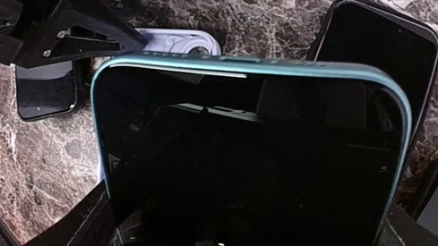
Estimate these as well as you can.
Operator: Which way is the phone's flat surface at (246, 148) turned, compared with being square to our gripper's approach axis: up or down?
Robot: up
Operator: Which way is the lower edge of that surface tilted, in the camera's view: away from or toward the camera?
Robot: away
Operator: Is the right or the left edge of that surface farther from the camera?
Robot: left
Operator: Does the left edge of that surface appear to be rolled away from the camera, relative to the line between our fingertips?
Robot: yes
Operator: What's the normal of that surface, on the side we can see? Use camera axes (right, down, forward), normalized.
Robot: x=-0.20, y=0.44, z=-0.88
